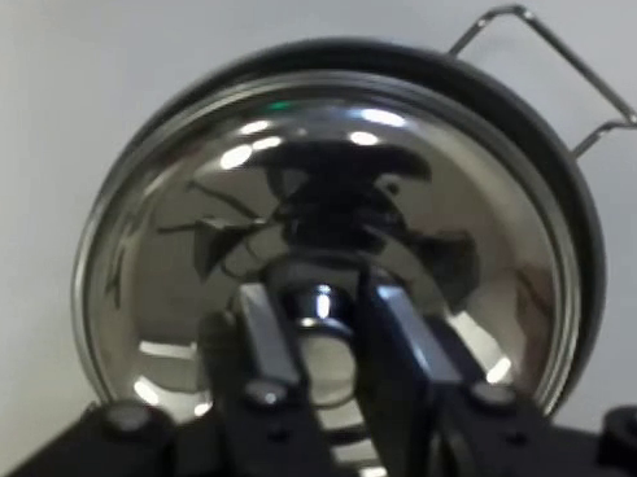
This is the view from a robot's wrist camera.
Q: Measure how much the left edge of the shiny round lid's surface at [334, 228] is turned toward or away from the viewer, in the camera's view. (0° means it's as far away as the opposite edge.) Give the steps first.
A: Normal (right, down, forward): [0.06, 0.31, -0.95]
Result: toward the viewer by 5 degrees
